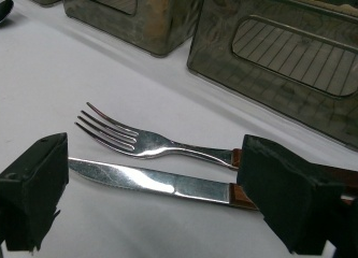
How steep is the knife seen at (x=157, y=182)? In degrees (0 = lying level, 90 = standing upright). 1 deg
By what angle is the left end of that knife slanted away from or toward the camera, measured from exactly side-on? 0 deg
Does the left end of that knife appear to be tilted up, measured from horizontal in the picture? yep
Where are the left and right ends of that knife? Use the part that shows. (x=67, y=166) and (x=258, y=200)
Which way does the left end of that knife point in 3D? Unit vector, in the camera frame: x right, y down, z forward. (-0.99, -0.15, -0.06)
